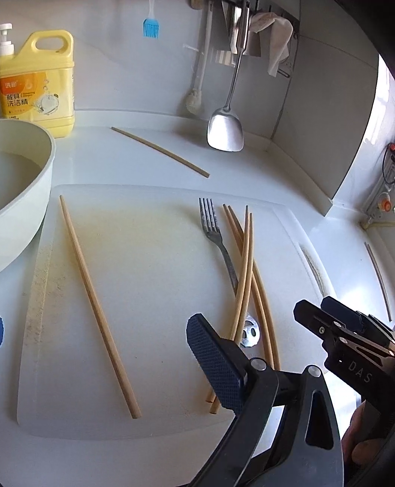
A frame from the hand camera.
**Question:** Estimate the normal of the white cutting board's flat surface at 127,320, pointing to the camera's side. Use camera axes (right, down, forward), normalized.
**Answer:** (0.35, -0.64, -0.69)

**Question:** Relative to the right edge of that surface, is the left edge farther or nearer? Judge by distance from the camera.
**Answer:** nearer

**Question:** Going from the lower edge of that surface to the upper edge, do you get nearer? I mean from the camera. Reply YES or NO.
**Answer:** NO

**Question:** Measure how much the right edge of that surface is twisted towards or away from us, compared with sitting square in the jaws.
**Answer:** 0°

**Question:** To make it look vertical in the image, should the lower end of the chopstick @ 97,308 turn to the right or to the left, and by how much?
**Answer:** turn it left by 19°

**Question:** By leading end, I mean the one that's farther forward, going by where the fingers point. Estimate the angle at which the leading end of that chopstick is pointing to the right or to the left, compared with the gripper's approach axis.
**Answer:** left by 21°

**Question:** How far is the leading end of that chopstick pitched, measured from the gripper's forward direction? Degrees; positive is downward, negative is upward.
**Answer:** -37

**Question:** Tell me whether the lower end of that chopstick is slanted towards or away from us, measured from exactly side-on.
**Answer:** towards

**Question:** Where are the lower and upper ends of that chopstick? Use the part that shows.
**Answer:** 137,418 and 59,195

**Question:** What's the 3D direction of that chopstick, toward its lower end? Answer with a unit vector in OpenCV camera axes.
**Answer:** (0.52, 0.74, -0.42)

